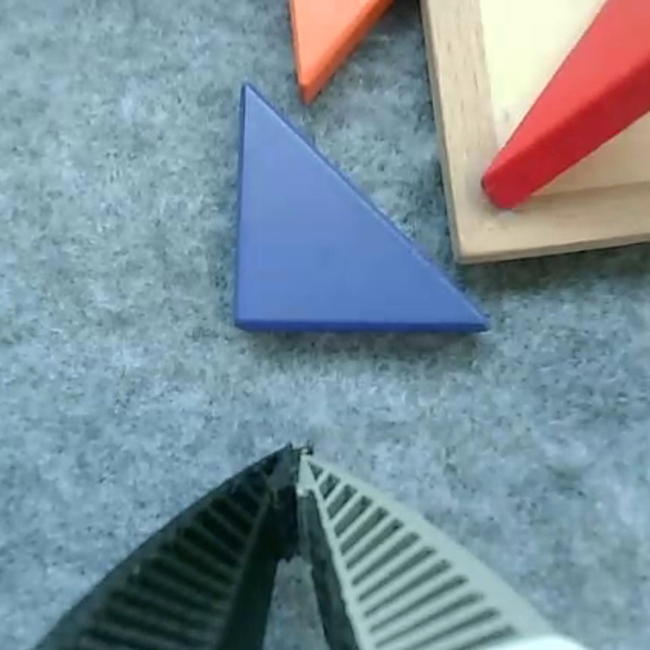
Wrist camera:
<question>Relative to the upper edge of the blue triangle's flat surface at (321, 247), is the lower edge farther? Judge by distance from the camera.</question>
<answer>no</answer>
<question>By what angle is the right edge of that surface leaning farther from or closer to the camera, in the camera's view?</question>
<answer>closer to the camera by 4 degrees</answer>
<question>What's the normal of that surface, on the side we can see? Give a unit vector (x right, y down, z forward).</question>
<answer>(-0.06, -0.14, -0.99)</answer>
